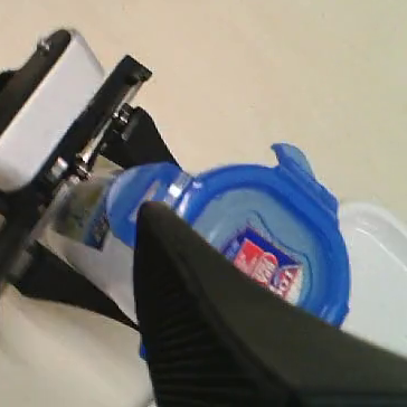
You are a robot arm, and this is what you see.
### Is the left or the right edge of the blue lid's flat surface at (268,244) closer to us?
Left.

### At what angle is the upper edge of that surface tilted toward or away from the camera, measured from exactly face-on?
Away by 8 deg.

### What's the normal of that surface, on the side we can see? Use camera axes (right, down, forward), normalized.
x=0.30, y=-0.18, z=-0.94

